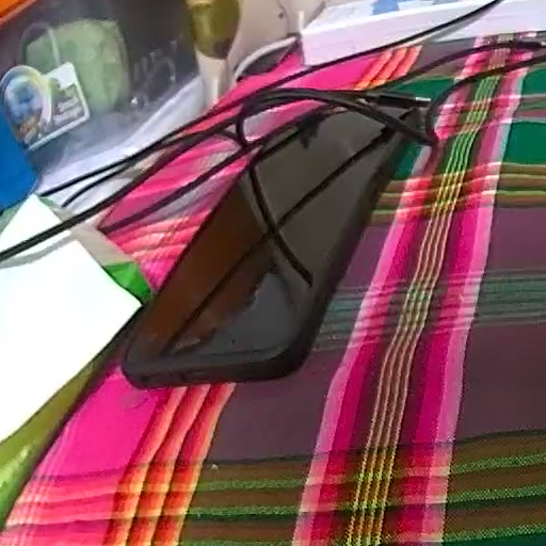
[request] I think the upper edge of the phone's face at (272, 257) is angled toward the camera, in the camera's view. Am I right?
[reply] No
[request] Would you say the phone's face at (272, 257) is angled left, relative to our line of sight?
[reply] Yes
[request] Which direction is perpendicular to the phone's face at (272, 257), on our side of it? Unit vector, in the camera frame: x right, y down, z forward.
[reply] (-0.35, -0.78, -0.52)
